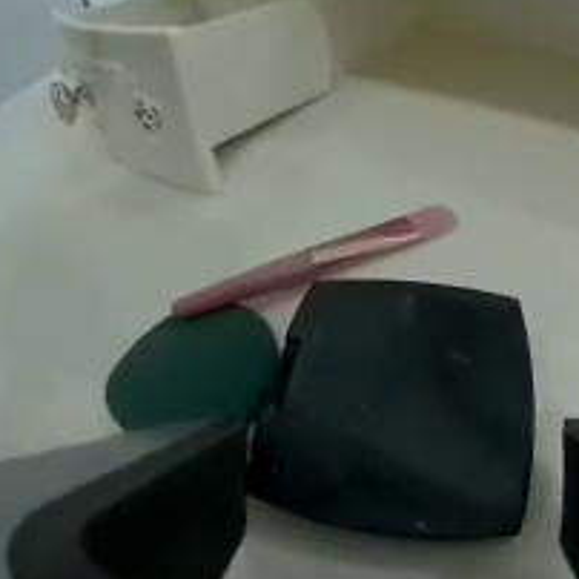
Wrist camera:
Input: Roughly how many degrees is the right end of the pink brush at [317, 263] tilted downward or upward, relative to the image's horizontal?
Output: Up by 20°.
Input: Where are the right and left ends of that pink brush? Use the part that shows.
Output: [454, 213] and [173, 313]
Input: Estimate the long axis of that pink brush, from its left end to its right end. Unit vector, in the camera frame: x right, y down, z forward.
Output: (0.94, -0.33, -0.03)
